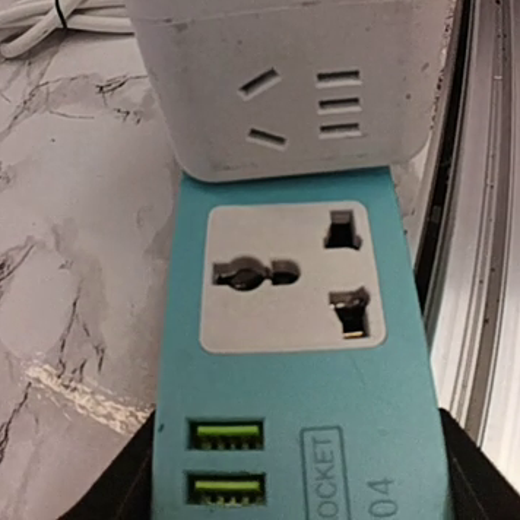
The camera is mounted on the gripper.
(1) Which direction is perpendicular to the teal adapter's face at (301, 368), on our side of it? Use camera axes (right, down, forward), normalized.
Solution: (-0.09, -0.54, -0.84)
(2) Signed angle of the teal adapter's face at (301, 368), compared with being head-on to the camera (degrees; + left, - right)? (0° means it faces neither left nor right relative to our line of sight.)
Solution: 2
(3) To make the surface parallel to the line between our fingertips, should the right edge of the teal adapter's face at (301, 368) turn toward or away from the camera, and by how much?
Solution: turn it away from the camera by 1 degree
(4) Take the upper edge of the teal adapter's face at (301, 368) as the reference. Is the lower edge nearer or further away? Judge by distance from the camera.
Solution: nearer
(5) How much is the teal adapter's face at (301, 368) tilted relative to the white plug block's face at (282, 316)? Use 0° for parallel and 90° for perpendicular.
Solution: 1 degree
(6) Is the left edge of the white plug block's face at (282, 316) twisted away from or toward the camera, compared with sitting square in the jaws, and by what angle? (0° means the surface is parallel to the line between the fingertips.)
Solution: 0 degrees
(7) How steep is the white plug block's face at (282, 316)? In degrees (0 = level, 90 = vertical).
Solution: 3 degrees
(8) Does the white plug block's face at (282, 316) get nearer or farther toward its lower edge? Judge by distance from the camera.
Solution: nearer
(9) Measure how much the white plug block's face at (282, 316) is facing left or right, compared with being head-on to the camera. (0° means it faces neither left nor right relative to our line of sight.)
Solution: left by 3 degrees
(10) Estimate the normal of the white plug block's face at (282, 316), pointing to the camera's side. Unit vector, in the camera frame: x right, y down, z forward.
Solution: (-0.08, -0.54, -0.84)
